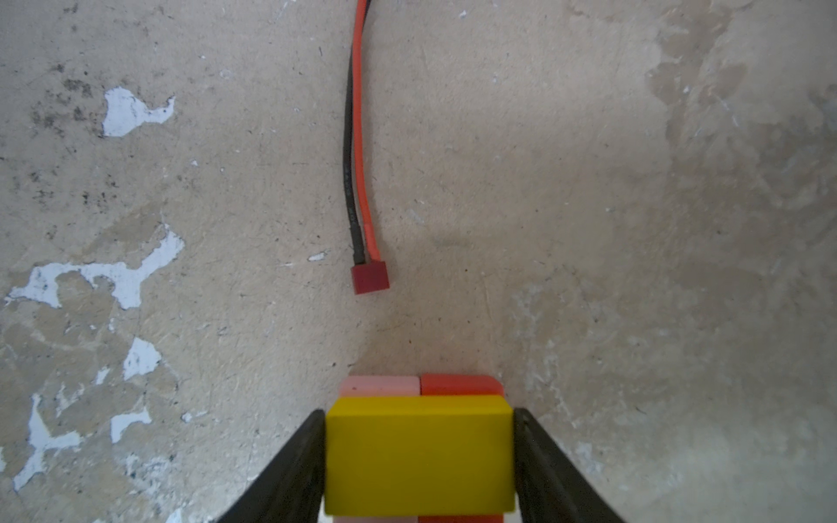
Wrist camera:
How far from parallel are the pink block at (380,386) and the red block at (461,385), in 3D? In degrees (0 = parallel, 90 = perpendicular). 1°.
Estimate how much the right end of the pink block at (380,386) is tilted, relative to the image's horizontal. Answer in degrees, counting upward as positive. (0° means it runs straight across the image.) 0
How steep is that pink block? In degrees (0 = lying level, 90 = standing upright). 0°.
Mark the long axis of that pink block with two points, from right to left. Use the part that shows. (420,386) and (339,386)
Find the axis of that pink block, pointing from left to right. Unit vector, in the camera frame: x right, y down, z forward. [1.00, 0.01, 0.04]
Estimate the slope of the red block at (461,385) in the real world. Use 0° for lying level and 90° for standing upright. 0°.
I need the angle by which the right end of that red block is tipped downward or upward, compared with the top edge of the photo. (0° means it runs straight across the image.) Downward by 1°.
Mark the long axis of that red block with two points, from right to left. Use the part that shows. (503,385) and (420,384)
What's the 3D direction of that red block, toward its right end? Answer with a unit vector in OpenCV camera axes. [1.00, 0.03, 0.03]
